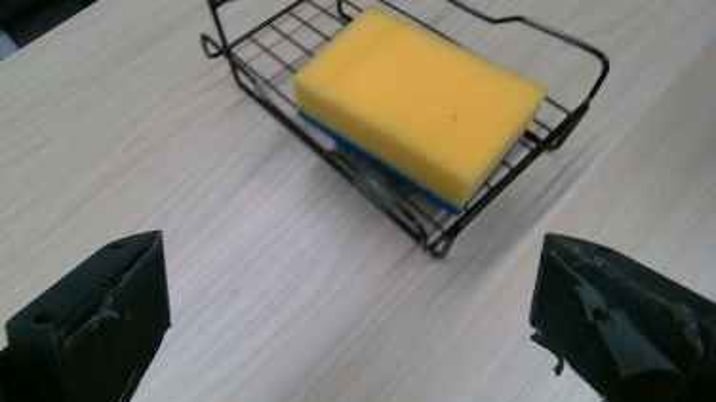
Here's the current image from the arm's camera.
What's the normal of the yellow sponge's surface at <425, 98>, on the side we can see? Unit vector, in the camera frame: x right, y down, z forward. (0.00, -0.48, -0.88)
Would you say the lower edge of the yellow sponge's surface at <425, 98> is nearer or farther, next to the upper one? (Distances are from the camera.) nearer
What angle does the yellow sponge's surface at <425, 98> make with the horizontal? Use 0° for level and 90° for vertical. 1 deg
